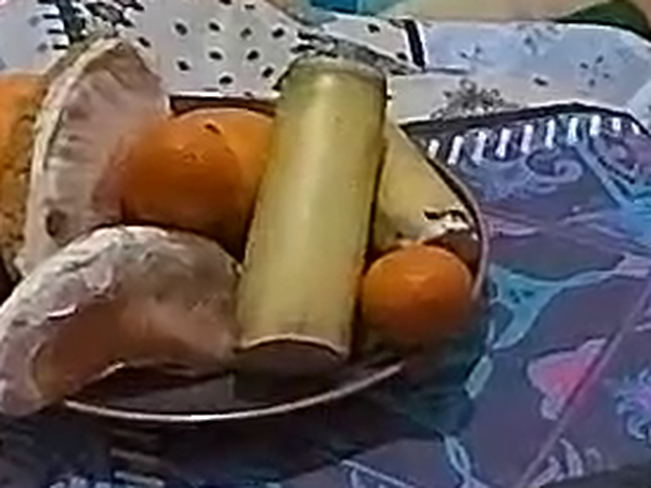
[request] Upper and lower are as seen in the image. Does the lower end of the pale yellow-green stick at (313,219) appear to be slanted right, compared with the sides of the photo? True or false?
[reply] false
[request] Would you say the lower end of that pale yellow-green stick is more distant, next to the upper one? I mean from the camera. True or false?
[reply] false
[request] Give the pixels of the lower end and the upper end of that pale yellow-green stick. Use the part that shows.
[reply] (282,389) and (341,47)
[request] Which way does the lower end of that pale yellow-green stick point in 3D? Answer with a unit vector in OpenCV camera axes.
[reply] x=-0.13, y=0.87, z=-0.48
